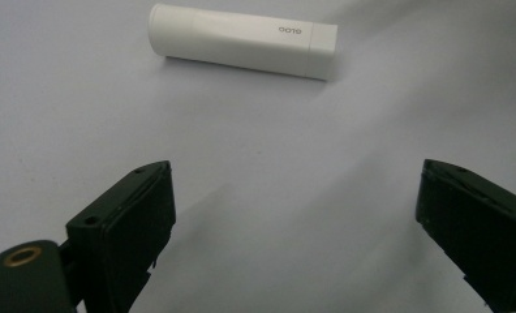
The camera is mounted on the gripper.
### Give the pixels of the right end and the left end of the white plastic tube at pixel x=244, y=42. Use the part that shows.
x=334, y=55 and x=149, y=28

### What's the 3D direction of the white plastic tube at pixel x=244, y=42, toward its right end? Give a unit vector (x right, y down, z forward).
(0.98, 0.18, -0.12)

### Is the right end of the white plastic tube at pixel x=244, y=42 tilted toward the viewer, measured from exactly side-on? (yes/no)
yes

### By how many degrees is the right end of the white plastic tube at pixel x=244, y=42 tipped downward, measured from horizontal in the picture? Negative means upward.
8

